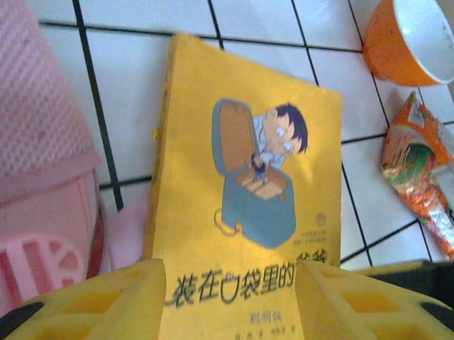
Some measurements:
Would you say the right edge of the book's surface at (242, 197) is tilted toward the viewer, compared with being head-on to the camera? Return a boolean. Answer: False
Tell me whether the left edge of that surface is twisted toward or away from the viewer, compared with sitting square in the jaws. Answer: Toward
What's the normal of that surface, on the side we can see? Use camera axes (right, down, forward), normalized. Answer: [0.52, -0.18, -0.84]
